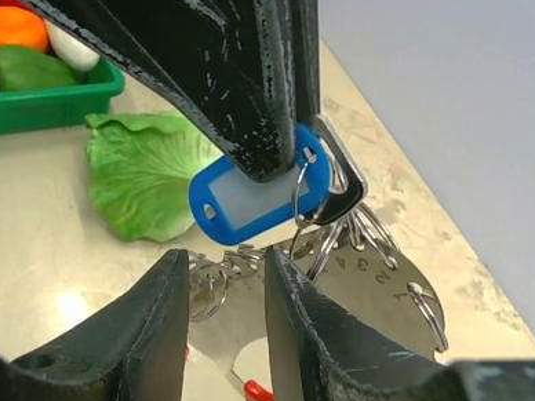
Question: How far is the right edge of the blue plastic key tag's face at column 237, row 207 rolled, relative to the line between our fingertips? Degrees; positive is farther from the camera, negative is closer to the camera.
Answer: -36

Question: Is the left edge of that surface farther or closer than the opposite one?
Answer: Farther.

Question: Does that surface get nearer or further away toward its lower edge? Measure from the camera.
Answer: Further away.

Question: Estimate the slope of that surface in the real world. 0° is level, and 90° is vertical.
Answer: 74 deg.

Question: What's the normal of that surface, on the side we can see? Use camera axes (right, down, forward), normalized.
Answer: x=-0.53, y=0.28, z=-0.80

